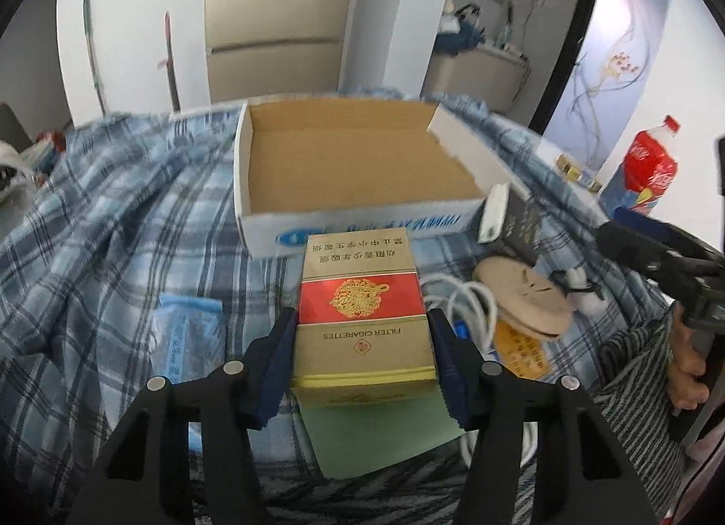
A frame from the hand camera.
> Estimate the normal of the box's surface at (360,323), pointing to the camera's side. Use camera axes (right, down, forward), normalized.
x=-0.07, y=-0.67, z=-0.74
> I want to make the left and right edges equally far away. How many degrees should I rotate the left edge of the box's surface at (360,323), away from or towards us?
Turn it 5° towards us.
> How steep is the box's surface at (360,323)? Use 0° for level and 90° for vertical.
14°.
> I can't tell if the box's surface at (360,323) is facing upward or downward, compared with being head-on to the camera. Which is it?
Up.
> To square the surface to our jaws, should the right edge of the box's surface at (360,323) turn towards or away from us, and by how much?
Turn it 5° away from us.
